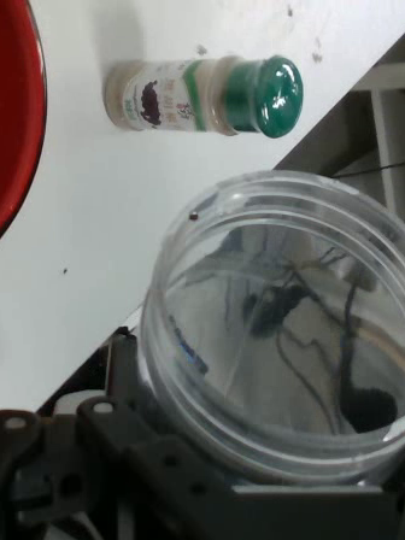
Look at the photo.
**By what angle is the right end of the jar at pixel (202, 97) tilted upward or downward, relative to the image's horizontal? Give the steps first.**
Ends: right (302, 97); left (105, 96)
Result: 0°.

